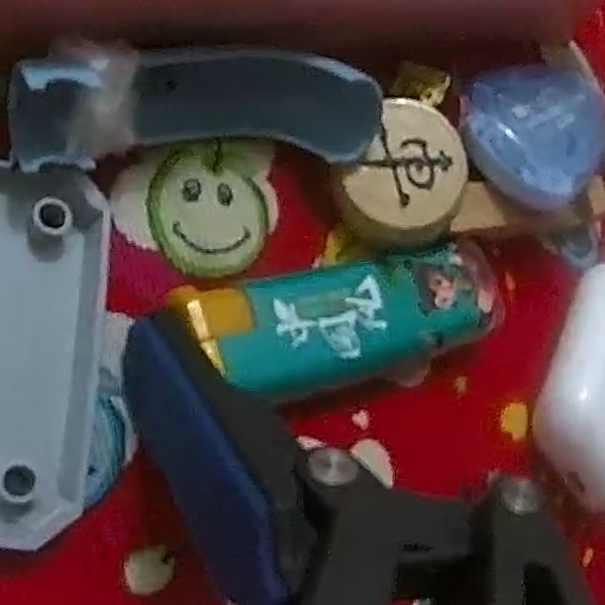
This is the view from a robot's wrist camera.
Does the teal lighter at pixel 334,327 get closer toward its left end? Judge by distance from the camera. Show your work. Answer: Ends: left 173,357; right 492,286
Axis, right to left (right, down, forward): x=-0.79, y=0.11, z=-0.61
Result: Yes.
